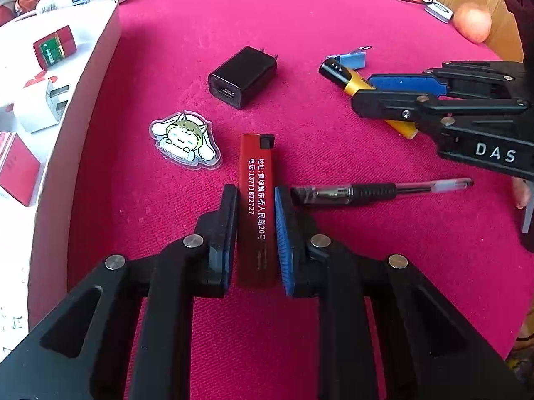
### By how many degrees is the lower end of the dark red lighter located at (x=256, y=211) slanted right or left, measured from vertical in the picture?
0 degrees

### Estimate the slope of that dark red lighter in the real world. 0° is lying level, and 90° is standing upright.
6 degrees

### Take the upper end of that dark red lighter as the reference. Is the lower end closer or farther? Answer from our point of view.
closer

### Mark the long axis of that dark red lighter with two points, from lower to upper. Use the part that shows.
(x=256, y=287) and (x=256, y=133)

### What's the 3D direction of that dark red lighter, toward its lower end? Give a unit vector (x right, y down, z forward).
x=0.02, y=0.95, z=-0.30

